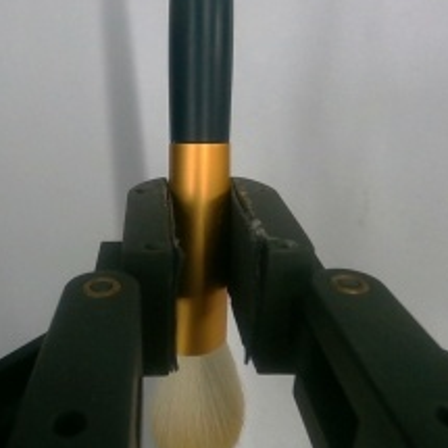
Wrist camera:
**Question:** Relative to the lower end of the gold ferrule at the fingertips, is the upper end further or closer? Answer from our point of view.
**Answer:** closer

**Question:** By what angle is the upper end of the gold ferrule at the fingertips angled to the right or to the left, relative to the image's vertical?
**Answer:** 0°

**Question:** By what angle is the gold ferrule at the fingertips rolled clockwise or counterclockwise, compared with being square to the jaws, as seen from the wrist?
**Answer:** CCW by 2°

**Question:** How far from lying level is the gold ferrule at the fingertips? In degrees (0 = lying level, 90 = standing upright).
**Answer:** 24°

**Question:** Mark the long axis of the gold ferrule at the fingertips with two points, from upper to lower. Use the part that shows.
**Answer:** [201, 144] and [202, 355]

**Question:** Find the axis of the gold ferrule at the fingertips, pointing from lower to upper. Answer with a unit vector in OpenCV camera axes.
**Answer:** x=0.01, y=-0.97, z=-0.26

